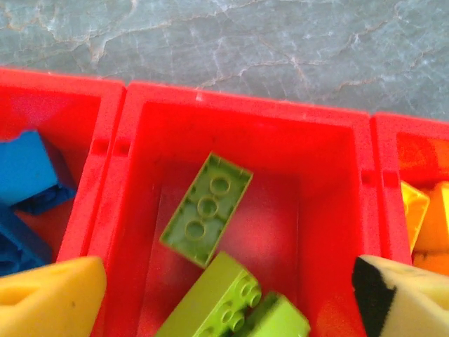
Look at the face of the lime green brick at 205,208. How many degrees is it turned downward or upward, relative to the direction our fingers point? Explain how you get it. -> Normal (right, down, forward): x=0.07, y=-0.31, z=-0.95
Fingers: x=0.00, y=-0.43, z=0.90
Result: Up by 44°.
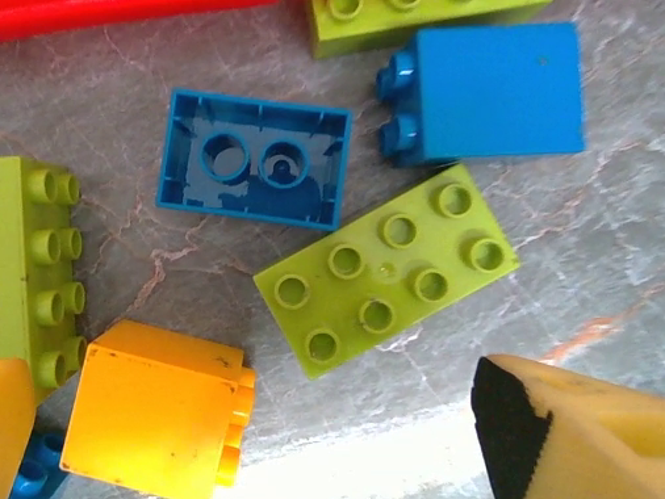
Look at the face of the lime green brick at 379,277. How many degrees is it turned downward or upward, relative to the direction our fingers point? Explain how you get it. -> Normal (right, down, forward): x=0.13, y=0.06, z=-0.99
Fingers: x=-0.14, y=-0.53, z=0.84
Result: Up by 29°.
